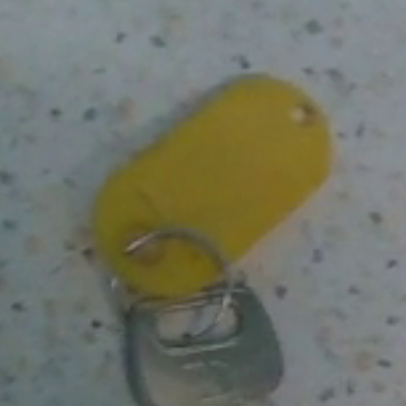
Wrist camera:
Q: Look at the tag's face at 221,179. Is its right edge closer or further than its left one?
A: Further.
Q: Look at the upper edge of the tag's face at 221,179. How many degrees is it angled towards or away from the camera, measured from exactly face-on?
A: 23 deg away.
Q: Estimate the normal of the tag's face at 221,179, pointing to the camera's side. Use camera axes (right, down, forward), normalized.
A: (0.37, -0.34, -0.86)
